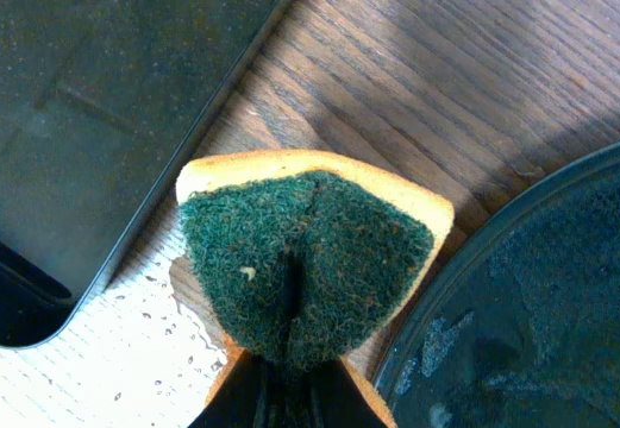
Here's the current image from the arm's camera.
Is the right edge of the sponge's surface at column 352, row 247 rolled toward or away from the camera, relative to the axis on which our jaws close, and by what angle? Toward by 5 deg.
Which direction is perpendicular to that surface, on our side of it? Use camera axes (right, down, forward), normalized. [-0.02, 0.05, -1.00]
